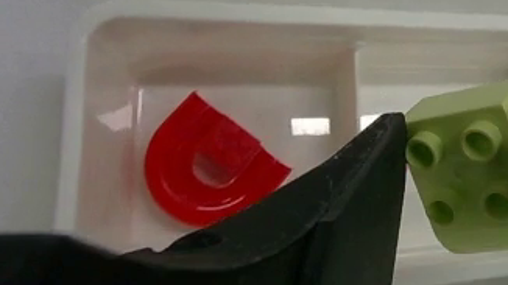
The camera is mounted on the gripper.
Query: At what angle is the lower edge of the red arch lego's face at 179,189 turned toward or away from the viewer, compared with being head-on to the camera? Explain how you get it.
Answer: Normal (right, down, forward): (0.22, 0.03, -0.98)
Result: 6° away from the viewer
